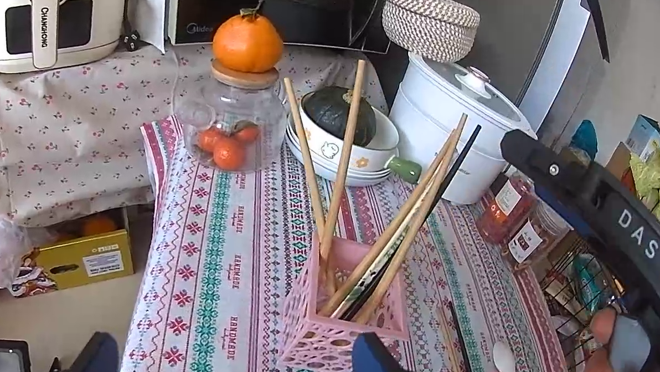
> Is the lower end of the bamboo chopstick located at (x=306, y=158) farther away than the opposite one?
yes
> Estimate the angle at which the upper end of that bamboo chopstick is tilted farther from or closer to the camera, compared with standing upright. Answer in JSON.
{"direction": "farther", "degrees": 17}
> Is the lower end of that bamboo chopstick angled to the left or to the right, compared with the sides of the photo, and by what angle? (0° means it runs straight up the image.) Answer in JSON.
{"direction": "right", "degrees": 13}
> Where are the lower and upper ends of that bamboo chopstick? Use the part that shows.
(x=323, y=240) and (x=286, y=76)
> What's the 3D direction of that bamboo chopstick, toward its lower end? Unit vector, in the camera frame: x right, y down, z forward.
x=0.17, y=0.93, z=0.31
